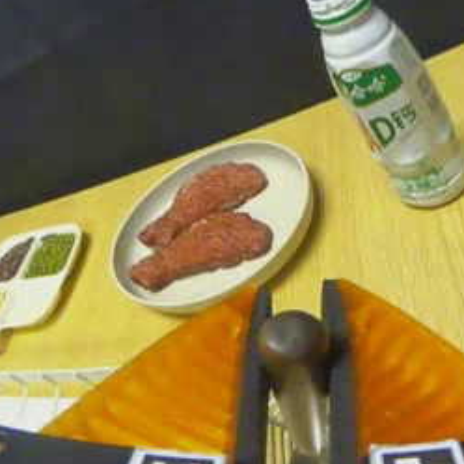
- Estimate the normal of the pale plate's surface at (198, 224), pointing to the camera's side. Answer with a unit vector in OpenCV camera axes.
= x=-0.50, y=-0.58, z=-0.64
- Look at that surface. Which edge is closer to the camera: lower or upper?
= lower
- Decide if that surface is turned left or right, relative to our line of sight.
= left
